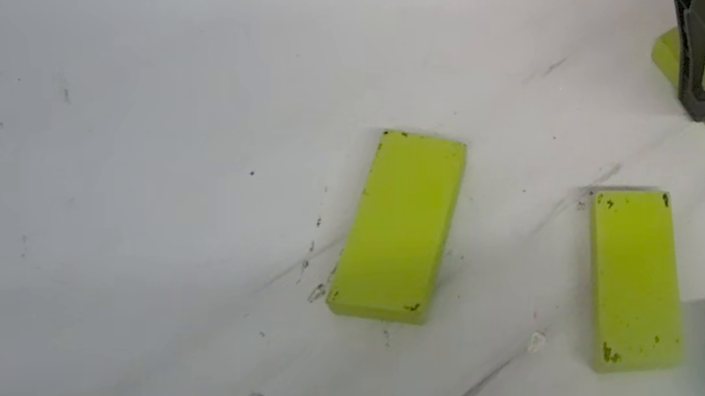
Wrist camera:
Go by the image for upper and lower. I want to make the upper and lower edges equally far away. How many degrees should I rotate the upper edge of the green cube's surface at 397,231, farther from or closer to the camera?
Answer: turn it 20 degrees closer to the camera
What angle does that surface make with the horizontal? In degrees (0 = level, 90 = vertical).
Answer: 0 degrees
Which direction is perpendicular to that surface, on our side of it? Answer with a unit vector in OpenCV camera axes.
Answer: (-0.17, -0.39, -0.91)
